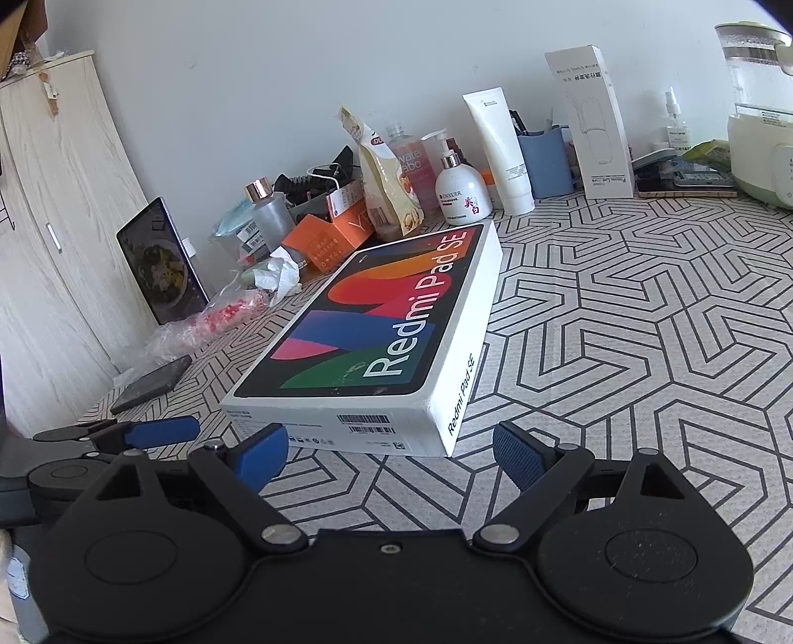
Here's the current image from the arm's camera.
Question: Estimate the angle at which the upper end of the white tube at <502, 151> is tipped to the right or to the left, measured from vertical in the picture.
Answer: To the left by 17 deg

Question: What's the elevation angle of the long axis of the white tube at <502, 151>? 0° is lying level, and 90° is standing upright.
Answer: 86 deg

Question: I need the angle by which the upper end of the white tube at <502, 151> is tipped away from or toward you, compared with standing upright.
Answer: Away from me by 3 deg

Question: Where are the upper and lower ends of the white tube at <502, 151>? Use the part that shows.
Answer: <481, 90> and <519, 214>

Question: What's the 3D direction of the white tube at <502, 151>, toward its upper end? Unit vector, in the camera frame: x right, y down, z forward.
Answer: x=-0.33, y=-0.85, z=-0.41

